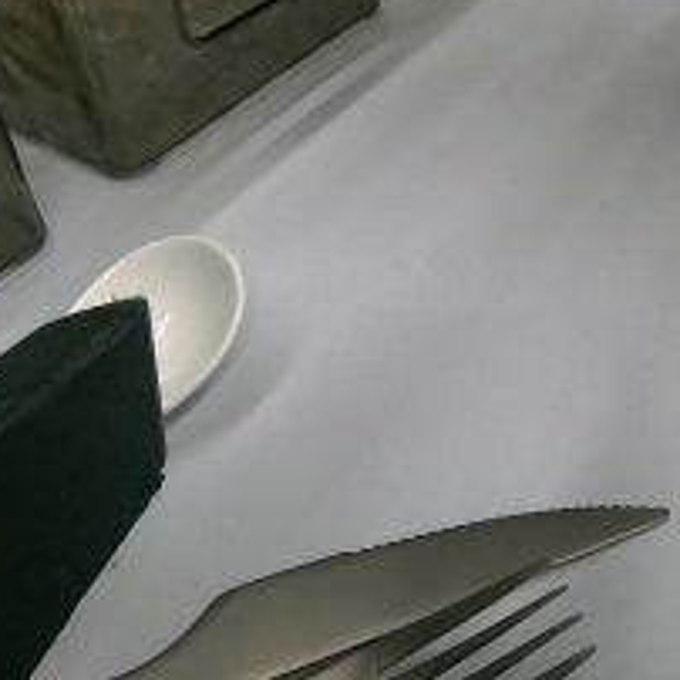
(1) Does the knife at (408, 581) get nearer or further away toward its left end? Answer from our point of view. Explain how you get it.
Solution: Ends: left (121, 664); right (665, 505)
Axis, right to left (right, down, forward): [-0.98, 0.18, -0.12]
Result: Nearer.
